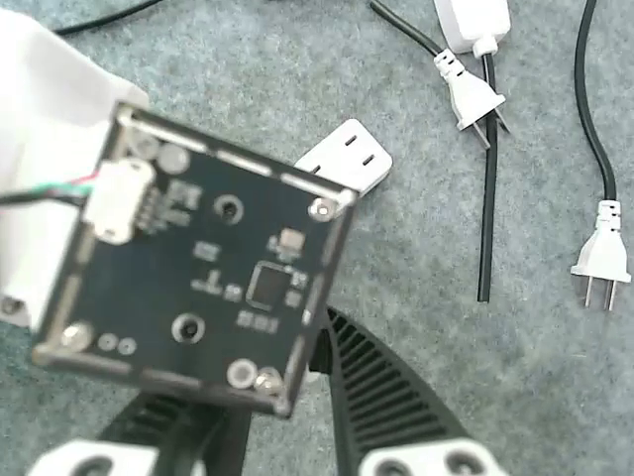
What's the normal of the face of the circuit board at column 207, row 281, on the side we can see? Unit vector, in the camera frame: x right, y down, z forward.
[0.20, 0.03, -0.98]

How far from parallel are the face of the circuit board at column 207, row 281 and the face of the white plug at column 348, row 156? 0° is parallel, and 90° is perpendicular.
15 degrees

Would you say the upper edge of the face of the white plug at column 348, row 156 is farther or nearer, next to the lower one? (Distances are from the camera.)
Farther

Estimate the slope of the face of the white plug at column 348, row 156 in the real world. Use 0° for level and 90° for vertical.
3 degrees

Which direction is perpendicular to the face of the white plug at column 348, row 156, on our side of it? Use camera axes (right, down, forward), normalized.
[0.06, -0.18, -0.98]

